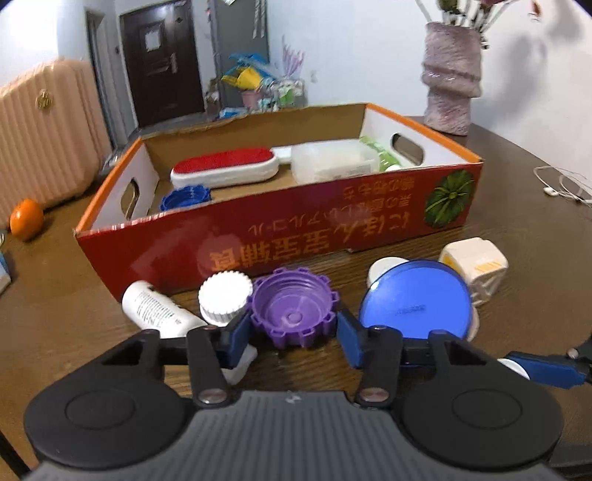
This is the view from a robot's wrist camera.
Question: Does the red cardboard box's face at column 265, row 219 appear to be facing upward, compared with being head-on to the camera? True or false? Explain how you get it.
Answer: Normal (right, down, forward): x=0.28, y=0.63, z=-0.72
Result: false

